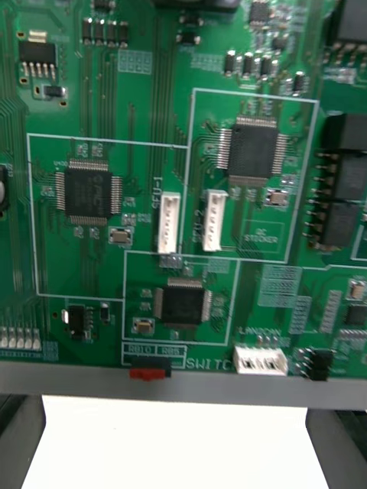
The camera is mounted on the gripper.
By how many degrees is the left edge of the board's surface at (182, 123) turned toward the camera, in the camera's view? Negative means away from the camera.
2
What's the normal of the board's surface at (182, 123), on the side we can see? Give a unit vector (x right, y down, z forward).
x=0.03, y=0.30, z=-0.95
